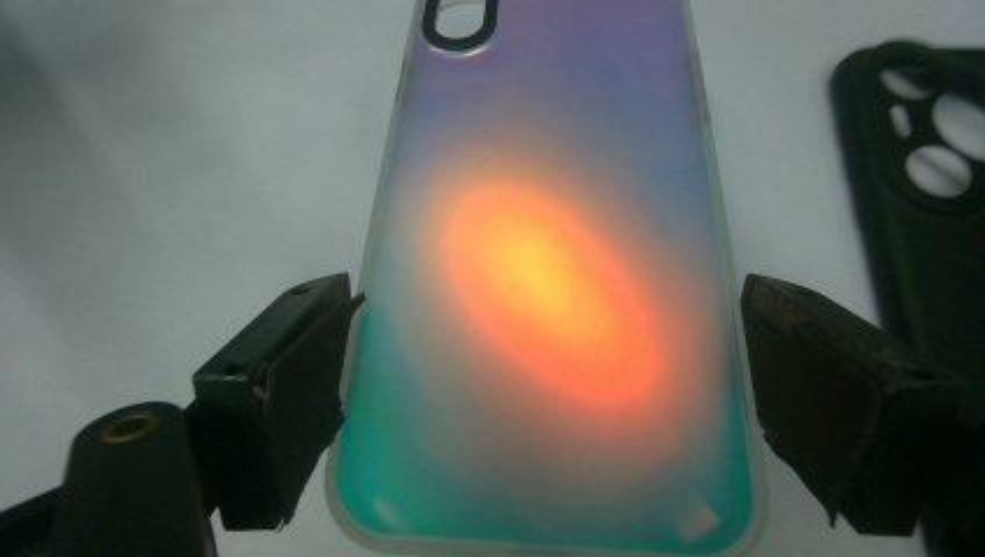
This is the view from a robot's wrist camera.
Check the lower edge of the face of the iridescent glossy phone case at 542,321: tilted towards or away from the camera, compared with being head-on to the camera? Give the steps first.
Normal (right, down, forward): x=-0.06, y=-0.35, z=-0.93
Result: towards the camera

